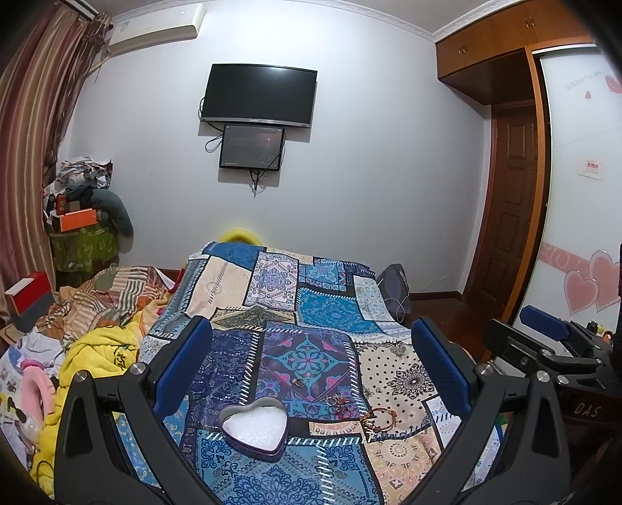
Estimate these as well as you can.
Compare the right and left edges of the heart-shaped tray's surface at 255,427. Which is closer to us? The right edge.
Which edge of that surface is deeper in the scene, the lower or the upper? The upper edge.
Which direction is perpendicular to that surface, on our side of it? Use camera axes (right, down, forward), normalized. (-0.09, -0.96, -0.25)
